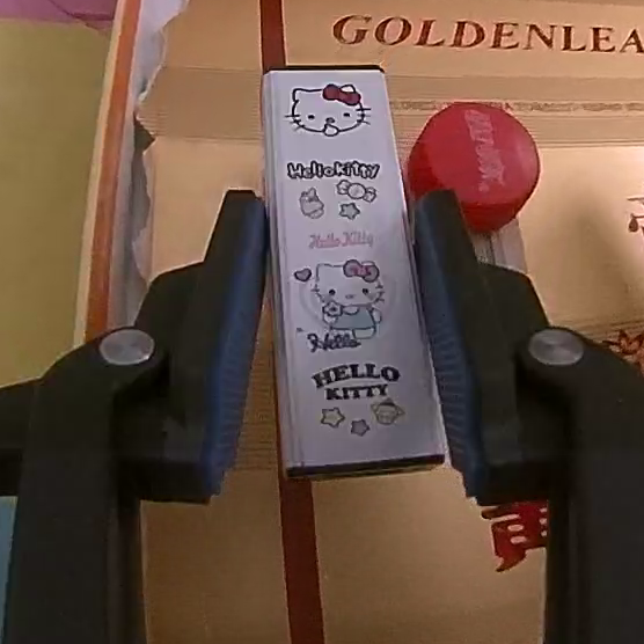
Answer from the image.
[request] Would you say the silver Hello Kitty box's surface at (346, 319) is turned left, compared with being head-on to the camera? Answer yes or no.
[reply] no
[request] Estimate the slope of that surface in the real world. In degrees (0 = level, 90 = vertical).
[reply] 5°
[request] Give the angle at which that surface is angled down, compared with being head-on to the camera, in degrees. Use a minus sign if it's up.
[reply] -16
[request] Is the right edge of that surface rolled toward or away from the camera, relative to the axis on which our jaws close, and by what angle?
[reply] 7° away from the camera
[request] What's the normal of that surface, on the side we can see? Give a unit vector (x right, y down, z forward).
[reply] [0.10, -0.26, -0.96]
